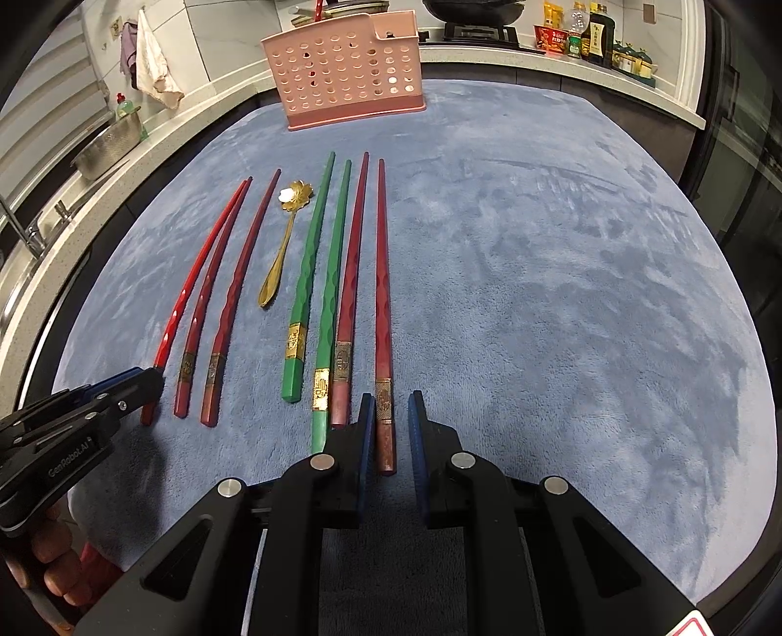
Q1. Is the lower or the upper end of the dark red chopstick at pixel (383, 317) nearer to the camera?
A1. Lower

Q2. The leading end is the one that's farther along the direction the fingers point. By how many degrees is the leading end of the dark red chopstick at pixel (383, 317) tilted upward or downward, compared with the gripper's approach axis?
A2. 42 deg up

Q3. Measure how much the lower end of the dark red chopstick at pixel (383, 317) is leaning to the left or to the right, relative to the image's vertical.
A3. 1 deg right

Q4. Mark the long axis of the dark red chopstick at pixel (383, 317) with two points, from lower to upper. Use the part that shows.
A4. (386, 475) and (382, 159)

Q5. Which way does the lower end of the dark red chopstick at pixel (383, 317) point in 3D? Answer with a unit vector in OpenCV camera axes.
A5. [0.03, 0.82, -0.57]

